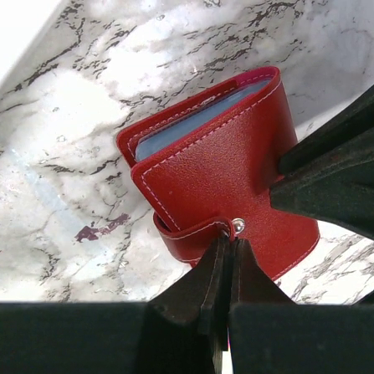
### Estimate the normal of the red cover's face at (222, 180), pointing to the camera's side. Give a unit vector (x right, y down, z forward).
[0.34, 0.42, -0.84]

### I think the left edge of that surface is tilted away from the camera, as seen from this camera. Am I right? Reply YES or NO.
NO

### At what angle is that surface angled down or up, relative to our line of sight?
26° down

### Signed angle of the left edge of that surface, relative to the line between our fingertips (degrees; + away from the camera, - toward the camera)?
-29

